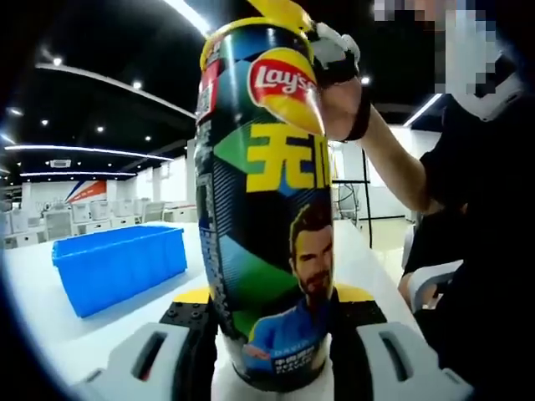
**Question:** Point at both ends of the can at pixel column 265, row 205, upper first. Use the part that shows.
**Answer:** column 259, row 17 and column 279, row 391

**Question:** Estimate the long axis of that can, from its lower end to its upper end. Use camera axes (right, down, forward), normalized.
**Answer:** (-0.05, -1.00, -0.01)

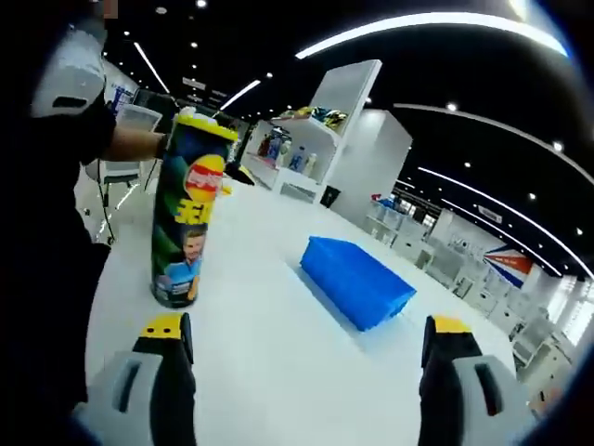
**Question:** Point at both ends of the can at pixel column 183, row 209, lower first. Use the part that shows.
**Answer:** column 175, row 308 and column 210, row 114

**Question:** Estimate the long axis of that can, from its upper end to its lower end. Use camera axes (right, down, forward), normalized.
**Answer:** (-0.36, 0.89, 0.27)

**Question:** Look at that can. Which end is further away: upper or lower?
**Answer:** Lower.

